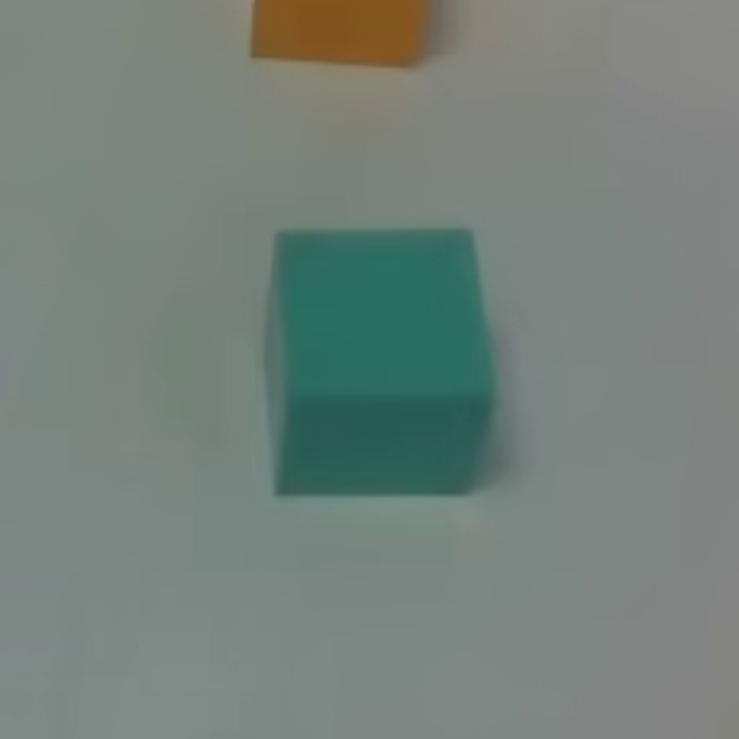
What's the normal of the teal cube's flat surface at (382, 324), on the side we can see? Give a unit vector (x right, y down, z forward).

[0.11, -0.56, -0.82]

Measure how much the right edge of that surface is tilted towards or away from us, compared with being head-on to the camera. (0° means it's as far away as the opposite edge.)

8 degrees away

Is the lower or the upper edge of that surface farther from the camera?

upper

